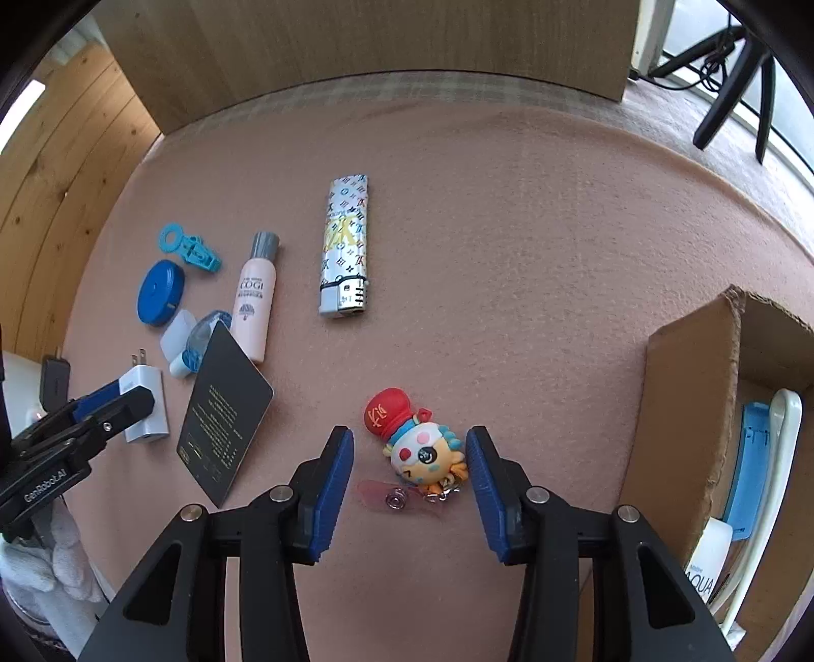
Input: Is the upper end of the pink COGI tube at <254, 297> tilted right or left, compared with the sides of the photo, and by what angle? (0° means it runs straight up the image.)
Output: 9 degrees right
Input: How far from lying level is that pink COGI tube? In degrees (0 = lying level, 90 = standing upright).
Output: 1 degree
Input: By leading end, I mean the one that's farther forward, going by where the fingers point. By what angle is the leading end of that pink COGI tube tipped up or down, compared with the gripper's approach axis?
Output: 65 degrees up
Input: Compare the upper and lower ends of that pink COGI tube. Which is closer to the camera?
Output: lower
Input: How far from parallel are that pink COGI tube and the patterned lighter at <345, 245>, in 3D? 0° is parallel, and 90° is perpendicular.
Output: 4 degrees
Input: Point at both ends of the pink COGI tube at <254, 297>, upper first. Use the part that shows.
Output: <268, 232> and <246, 363>
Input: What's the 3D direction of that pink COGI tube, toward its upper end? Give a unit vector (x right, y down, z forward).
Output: [0.03, -0.97, 0.24]
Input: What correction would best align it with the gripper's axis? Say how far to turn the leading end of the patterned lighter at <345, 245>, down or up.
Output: turn it 65 degrees down
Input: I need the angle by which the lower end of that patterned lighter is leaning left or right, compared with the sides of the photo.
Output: 3 degrees left
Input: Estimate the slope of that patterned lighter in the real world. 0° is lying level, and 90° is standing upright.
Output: 1 degree
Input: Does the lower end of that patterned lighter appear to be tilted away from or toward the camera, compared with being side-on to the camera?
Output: toward
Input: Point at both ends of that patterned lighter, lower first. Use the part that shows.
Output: <342, 317> and <350, 174>
